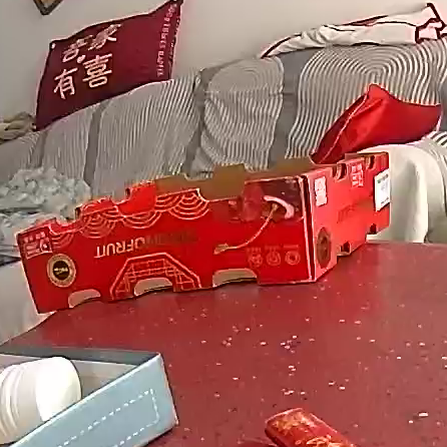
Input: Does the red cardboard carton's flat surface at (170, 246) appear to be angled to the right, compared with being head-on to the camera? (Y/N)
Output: N
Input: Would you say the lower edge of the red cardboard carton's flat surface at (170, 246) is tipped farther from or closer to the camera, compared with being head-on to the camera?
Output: farther from the camera
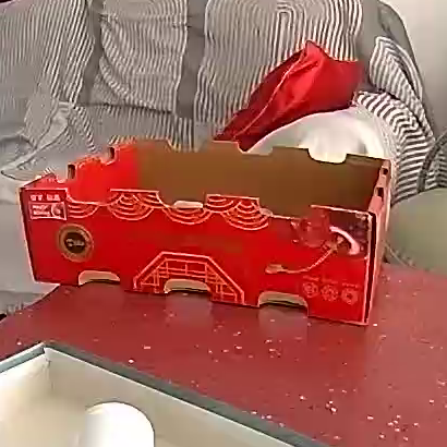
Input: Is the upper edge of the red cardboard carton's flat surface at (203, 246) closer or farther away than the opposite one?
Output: closer
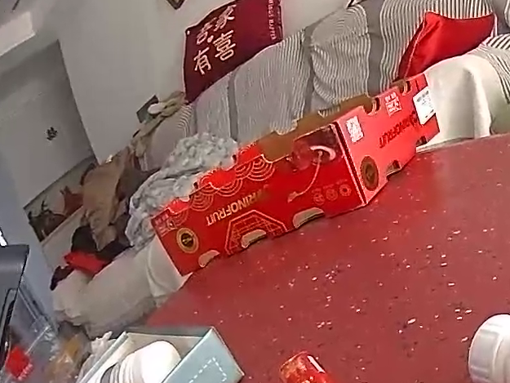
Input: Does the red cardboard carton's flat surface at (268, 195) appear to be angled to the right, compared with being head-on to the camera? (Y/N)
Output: N
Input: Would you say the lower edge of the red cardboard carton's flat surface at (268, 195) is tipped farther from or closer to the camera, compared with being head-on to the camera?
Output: farther from the camera
